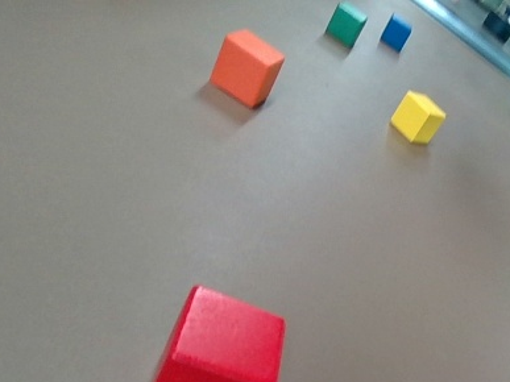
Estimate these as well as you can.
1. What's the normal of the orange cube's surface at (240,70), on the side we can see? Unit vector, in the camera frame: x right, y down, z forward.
(-0.36, 0.38, -0.85)
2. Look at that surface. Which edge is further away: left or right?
left
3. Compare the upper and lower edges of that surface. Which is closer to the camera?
upper
